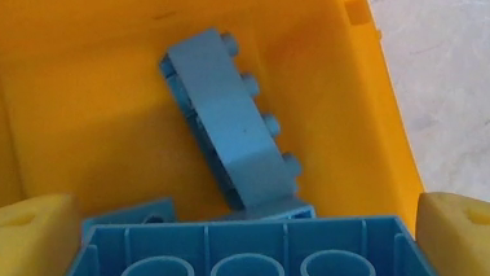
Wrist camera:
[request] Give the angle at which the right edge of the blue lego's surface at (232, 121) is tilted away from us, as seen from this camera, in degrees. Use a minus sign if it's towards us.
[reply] 11
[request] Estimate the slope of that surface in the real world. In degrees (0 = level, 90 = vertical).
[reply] 1°
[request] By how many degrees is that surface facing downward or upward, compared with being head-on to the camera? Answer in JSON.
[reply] {"direction": "up", "degrees": 3}
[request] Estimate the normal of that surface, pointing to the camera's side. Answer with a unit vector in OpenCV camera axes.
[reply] (0.22, -0.03, -0.98)
